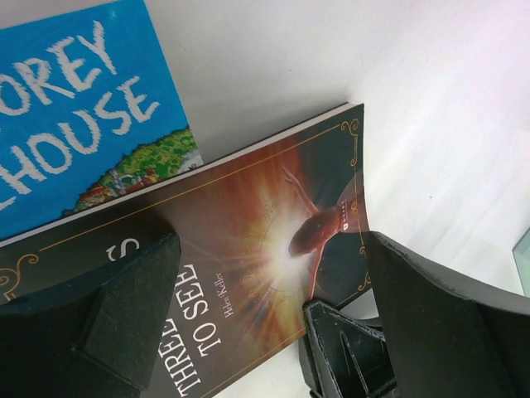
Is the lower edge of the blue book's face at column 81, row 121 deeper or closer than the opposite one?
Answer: Deeper
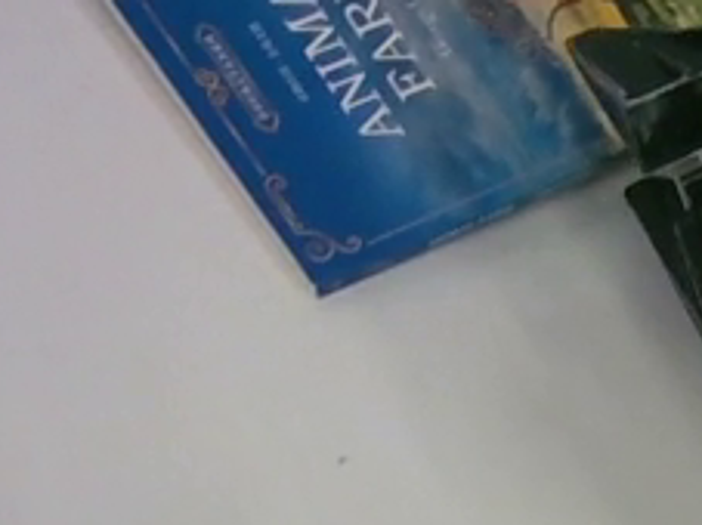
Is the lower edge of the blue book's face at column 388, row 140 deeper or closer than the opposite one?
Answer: Closer
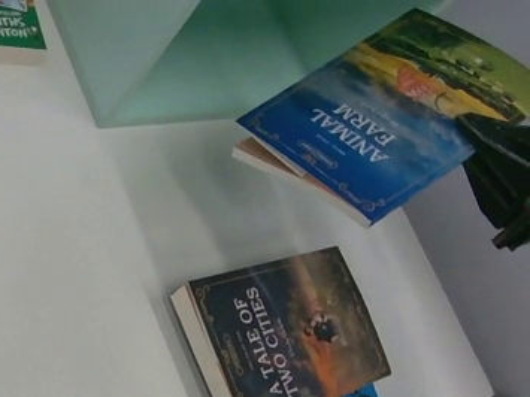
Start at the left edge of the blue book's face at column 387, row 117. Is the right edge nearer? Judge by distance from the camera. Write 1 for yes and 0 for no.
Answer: 0
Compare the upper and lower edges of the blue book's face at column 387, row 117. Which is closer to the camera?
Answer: Lower
